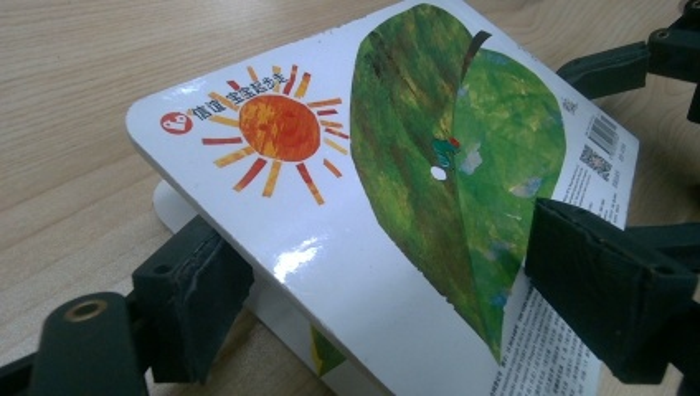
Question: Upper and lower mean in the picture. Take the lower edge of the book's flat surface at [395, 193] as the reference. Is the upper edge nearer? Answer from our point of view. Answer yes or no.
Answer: no

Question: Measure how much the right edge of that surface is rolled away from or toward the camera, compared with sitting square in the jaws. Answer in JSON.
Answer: {"direction": "away", "degrees": 20}

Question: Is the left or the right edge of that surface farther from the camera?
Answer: the right edge

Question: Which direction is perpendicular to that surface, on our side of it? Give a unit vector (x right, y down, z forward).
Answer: [0.34, -0.45, -0.82]

